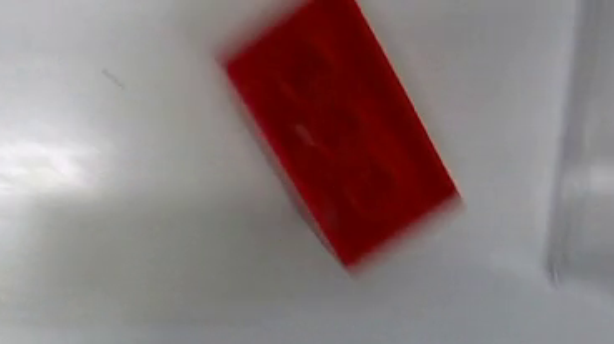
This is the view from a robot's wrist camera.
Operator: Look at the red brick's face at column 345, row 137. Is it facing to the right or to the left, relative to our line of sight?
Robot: right
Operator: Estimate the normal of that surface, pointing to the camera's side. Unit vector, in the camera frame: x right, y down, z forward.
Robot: [0.22, 0.04, -0.97]
